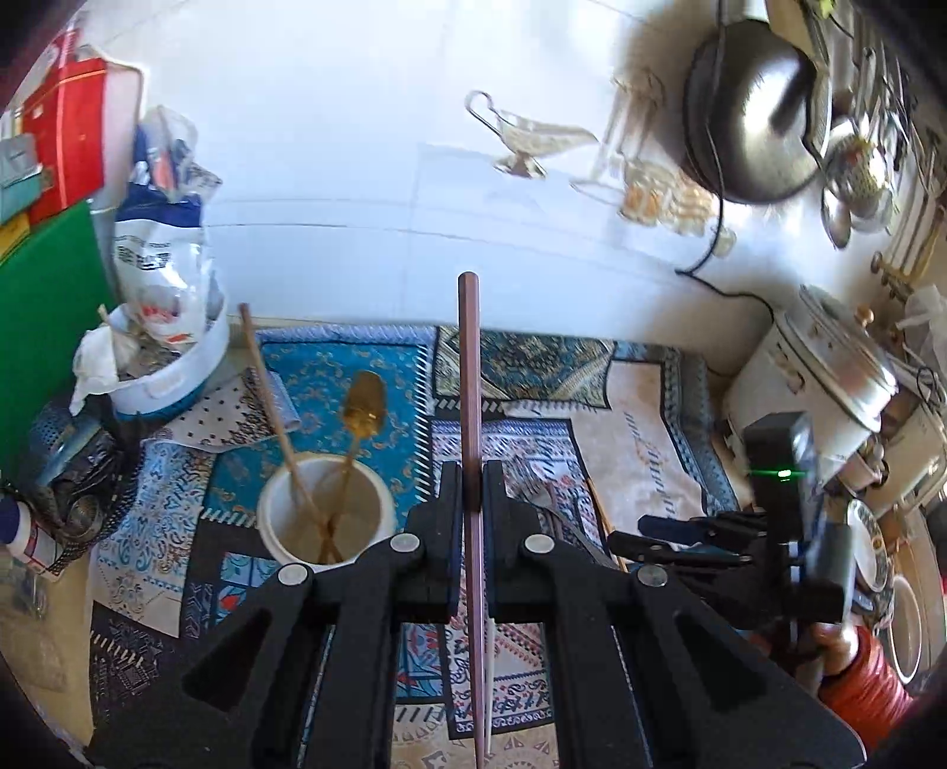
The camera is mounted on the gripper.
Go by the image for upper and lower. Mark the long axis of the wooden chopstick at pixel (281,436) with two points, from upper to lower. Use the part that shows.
(241,303) and (339,562)

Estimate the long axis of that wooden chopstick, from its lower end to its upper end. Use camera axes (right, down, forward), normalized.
[-0.22, -0.94, -0.24]

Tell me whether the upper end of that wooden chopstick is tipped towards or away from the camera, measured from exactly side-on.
towards

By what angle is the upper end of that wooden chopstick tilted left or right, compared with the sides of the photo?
21° left

